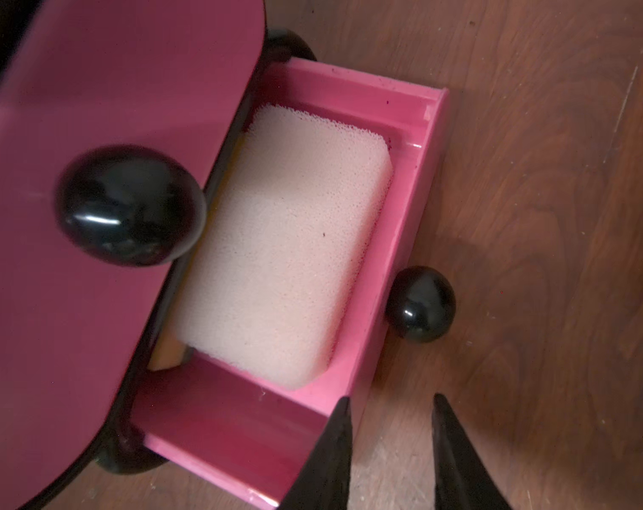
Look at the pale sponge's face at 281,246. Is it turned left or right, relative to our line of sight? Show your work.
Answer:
Normal (right, down, forward): [-0.29, -0.15, -0.95]
Result: left
